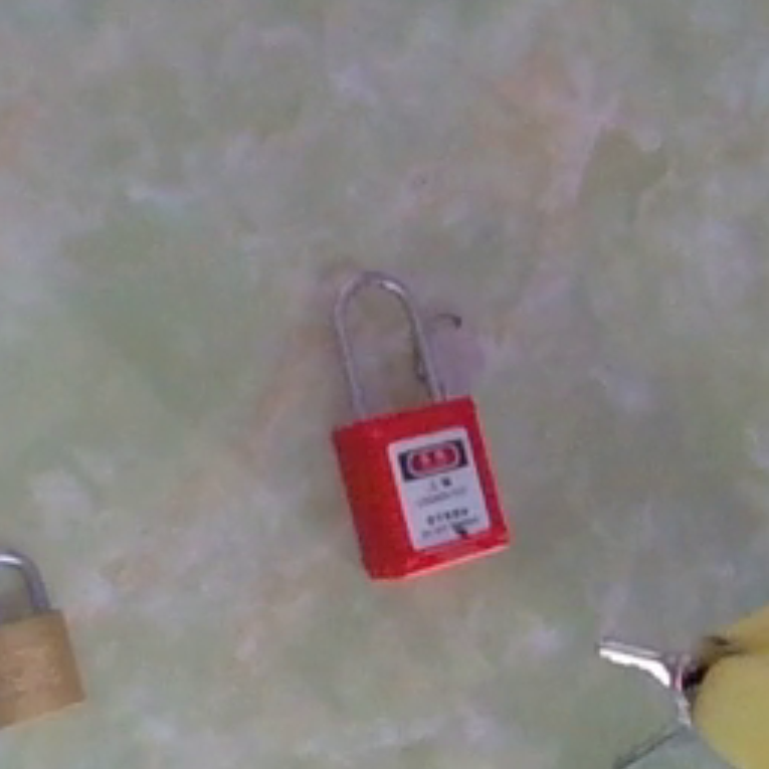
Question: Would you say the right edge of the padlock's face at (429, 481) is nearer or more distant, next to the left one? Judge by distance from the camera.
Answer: More distant

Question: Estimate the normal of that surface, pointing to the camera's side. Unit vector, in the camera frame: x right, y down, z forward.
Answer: (0.50, -0.19, -0.85)

